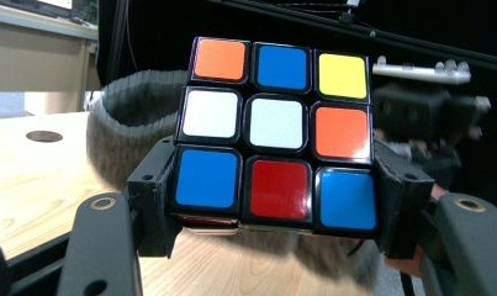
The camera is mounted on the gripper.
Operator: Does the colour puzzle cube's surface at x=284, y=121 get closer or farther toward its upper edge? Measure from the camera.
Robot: farther
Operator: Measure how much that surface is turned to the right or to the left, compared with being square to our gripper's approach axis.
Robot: 1° left
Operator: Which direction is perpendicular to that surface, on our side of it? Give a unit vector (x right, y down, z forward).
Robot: [0.02, -0.29, -0.96]
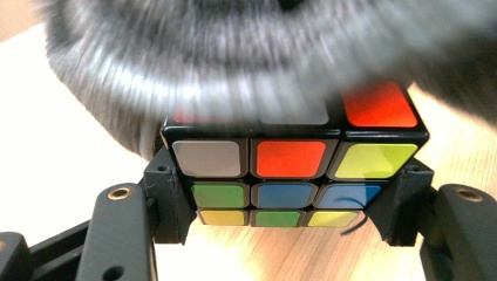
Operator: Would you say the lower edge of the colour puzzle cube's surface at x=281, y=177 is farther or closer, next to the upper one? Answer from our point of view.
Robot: farther
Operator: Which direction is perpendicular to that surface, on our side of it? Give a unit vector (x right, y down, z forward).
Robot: [-0.04, 0.72, -0.69]
